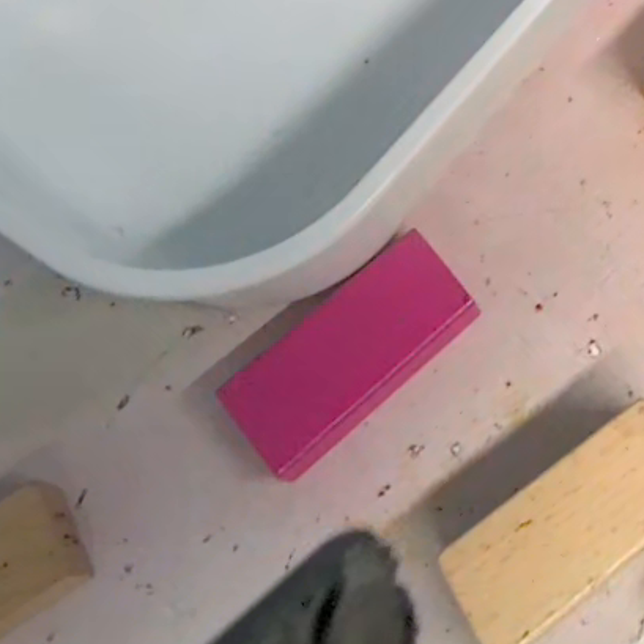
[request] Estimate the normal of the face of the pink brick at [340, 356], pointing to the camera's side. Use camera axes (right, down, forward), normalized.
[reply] x=-0.24, y=-0.21, z=-0.95
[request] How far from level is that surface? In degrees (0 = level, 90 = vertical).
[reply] 2 degrees
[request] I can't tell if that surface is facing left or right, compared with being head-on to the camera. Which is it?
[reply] left
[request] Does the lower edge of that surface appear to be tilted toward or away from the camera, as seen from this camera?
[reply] toward
